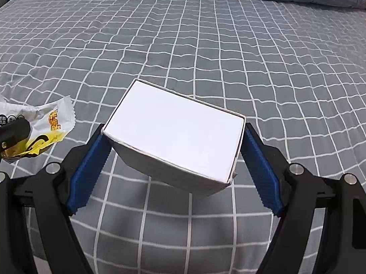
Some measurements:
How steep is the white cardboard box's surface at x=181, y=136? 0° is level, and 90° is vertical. 11°.
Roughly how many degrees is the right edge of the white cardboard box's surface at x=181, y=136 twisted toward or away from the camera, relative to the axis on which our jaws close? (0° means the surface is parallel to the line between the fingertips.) 1° away.
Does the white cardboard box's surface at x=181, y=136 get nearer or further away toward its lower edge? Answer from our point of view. Nearer.
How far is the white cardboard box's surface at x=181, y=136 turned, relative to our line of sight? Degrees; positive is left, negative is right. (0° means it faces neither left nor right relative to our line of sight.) -2
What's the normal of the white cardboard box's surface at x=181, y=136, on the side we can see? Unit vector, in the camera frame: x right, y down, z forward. [0.04, -0.38, -0.93]
